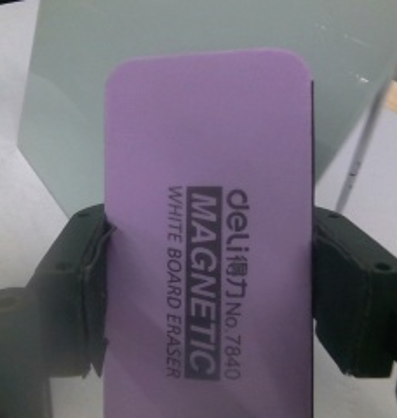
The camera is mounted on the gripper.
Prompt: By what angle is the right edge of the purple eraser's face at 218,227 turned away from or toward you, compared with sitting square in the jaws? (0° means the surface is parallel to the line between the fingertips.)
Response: 11 deg toward.

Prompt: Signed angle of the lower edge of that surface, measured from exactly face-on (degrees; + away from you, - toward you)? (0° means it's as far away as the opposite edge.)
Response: -2

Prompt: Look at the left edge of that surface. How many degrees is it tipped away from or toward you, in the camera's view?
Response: 4 deg away.

